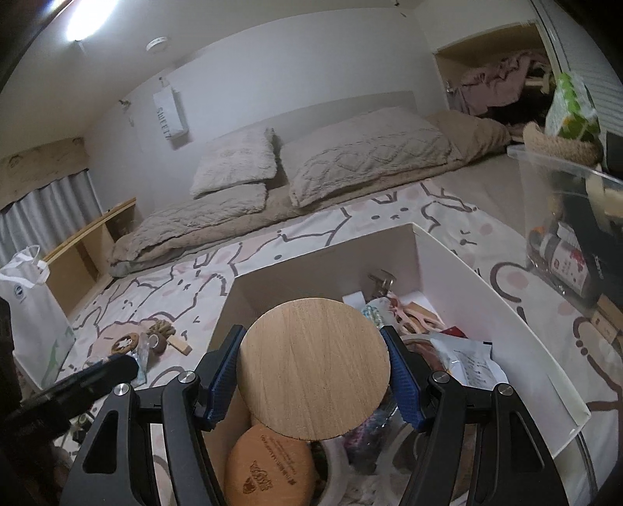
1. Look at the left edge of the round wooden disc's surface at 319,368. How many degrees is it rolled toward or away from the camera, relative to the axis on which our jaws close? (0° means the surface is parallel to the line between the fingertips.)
3° away
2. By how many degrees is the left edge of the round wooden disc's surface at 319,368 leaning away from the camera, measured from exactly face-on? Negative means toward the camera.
2
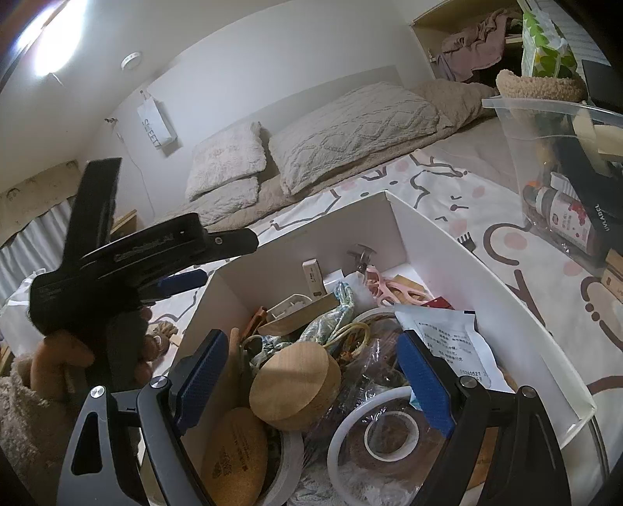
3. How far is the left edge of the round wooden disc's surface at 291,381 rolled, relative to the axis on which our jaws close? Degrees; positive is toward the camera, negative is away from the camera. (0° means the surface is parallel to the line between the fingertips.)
-32
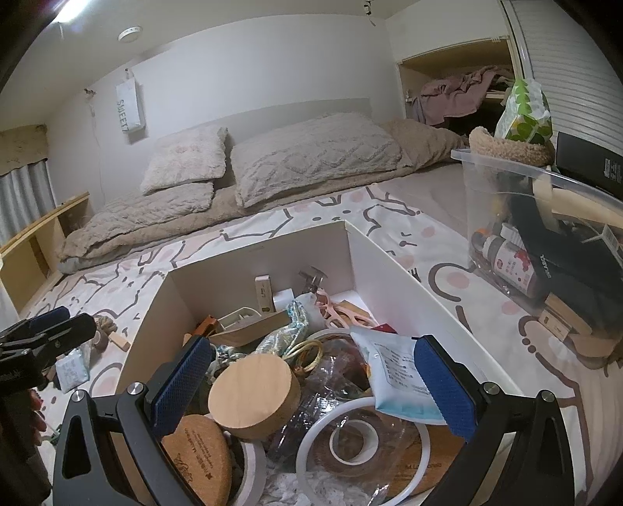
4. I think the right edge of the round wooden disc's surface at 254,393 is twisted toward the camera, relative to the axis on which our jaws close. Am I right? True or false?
True
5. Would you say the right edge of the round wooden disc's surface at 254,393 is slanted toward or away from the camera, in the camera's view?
Toward
